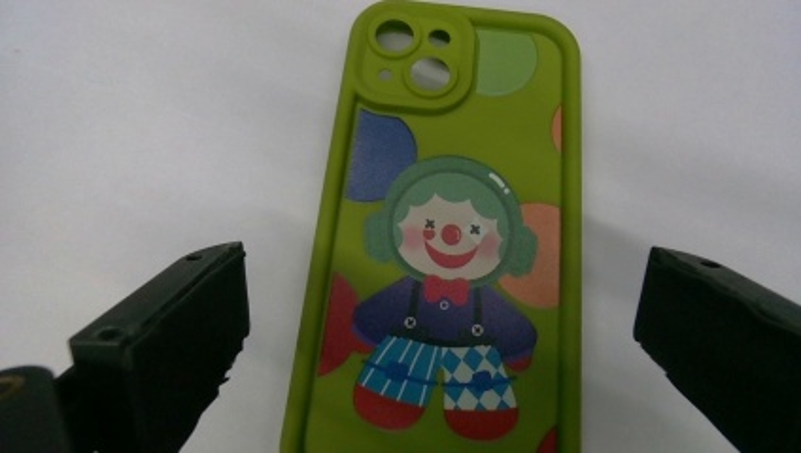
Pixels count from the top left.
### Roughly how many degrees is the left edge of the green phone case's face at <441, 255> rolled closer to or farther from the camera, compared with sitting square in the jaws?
farther by 2°

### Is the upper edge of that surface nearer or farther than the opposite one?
farther

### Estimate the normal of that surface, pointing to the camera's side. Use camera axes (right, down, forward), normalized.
(-0.02, -0.25, -0.97)

